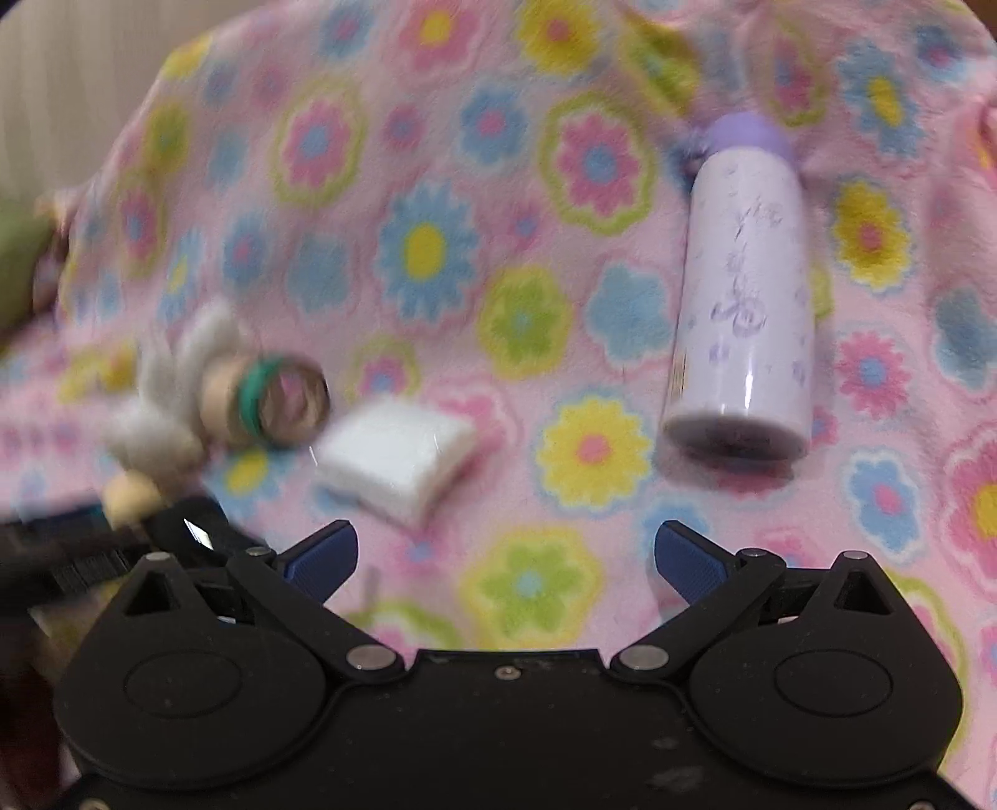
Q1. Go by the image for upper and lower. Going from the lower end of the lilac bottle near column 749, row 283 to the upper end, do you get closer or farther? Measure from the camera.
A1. Farther

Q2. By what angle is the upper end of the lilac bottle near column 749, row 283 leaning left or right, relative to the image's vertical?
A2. Right by 3°

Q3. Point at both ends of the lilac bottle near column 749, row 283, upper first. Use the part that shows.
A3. column 747, row 112 and column 729, row 455

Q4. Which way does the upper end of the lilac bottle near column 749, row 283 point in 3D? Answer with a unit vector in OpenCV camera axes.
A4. [0.30, -0.91, 0.27]

